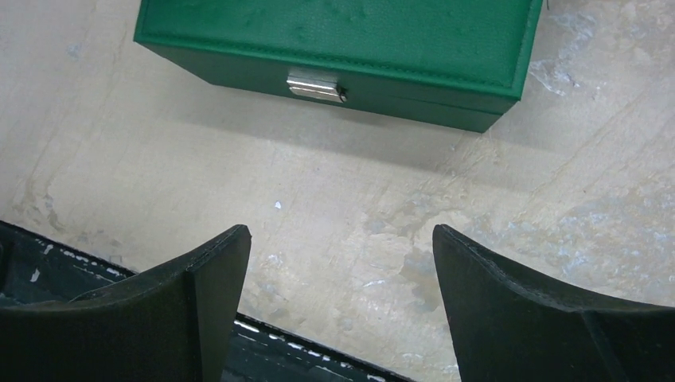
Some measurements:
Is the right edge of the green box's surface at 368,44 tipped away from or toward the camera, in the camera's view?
toward

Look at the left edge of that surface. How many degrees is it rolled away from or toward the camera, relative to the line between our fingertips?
away by 12 degrees

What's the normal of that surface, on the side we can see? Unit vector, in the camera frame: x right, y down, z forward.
(-0.22, 0.01, -0.97)

